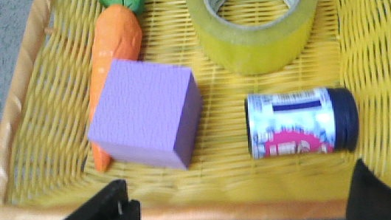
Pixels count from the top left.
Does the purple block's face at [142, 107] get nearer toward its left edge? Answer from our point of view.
No.
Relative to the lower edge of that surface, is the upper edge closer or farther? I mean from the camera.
Farther.
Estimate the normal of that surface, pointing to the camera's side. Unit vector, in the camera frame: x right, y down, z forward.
(-0.14, -0.39, -0.91)
